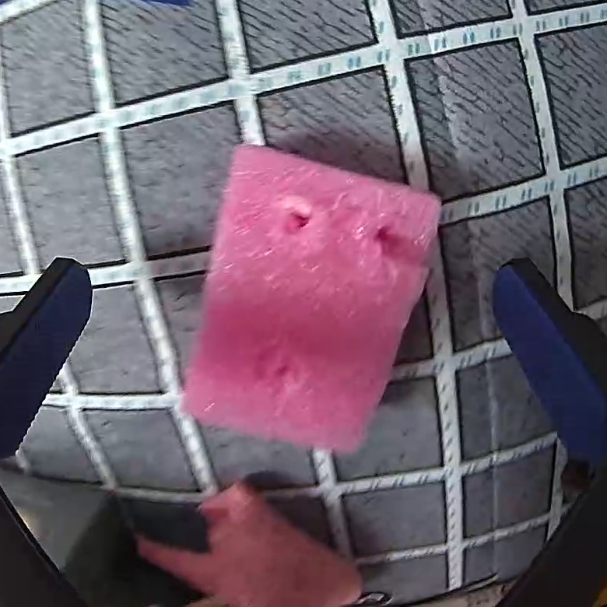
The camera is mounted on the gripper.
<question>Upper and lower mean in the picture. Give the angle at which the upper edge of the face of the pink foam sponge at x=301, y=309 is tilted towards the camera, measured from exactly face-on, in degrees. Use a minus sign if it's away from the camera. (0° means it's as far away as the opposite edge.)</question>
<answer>22</answer>
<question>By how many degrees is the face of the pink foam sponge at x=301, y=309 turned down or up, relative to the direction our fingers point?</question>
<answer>15° up</answer>
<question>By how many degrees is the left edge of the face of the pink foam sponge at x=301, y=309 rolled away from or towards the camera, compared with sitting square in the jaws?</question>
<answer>7° away from the camera</answer>
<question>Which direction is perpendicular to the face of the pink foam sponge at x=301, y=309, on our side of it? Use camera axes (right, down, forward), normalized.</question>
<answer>x=-0.09, y=0.36, z=-0.93</answer>
